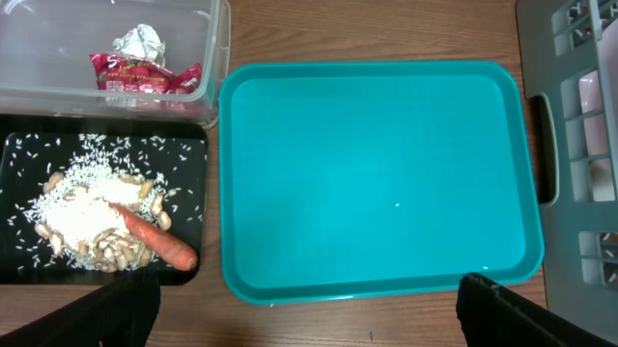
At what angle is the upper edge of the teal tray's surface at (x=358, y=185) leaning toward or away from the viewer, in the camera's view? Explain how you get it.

Normal (right, down, forward): x=0.08, y=-0.15, z=-0.99
Result: 7 degrees away.

